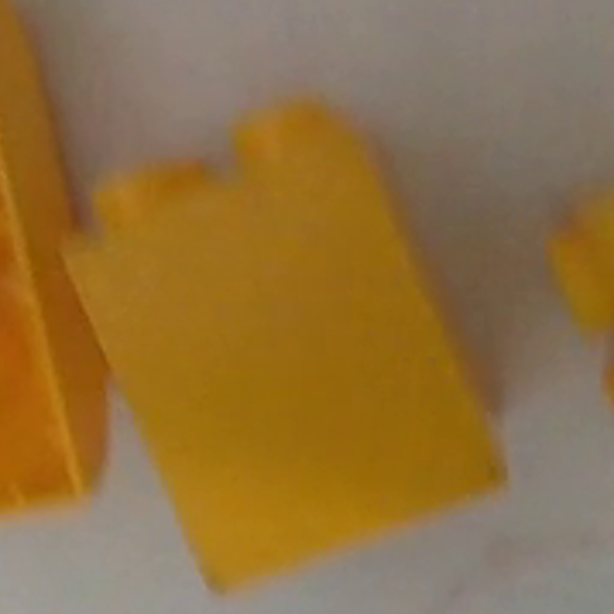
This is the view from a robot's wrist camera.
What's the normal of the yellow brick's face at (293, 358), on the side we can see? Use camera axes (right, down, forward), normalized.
(-0.12, 0.11, -0.99)
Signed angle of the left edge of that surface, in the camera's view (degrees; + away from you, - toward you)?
8
